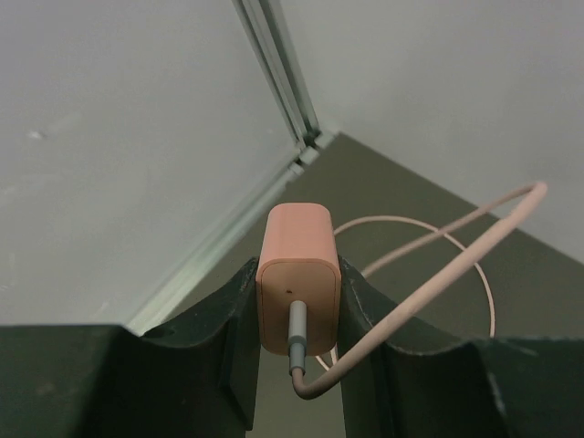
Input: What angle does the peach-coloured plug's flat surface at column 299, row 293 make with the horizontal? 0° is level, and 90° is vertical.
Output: 49°
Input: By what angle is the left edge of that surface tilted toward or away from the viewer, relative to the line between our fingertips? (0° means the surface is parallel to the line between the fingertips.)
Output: 2° away
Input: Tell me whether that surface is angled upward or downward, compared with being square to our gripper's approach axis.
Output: up
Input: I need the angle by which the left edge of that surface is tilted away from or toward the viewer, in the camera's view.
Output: 3° away
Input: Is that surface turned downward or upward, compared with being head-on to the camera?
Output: down
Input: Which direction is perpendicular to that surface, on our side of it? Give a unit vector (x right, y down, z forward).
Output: (-0.06, 0.34, -0.94)
